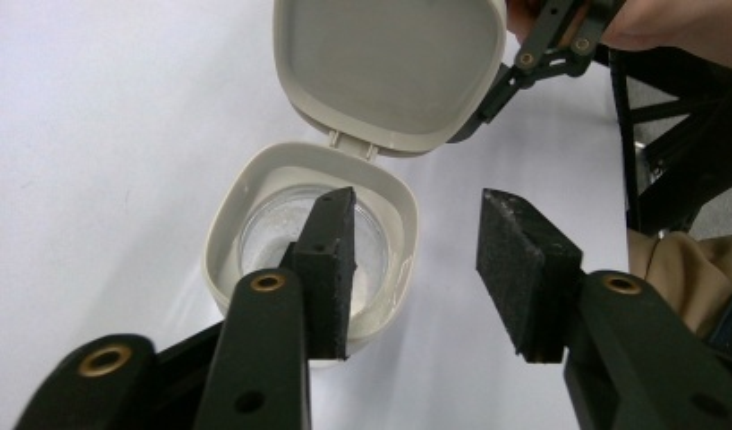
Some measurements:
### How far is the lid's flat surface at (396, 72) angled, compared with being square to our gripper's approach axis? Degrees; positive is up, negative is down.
-41

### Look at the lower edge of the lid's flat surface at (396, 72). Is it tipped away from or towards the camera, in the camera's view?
away

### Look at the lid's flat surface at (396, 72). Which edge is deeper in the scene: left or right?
left

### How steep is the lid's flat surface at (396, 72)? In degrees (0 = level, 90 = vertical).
89 degrees

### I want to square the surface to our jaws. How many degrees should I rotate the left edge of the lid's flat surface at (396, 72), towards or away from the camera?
turn it towards the camera by 20 degrees

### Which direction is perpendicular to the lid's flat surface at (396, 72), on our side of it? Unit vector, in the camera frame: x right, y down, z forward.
x=-0.36, y=0.80, z=-0.48

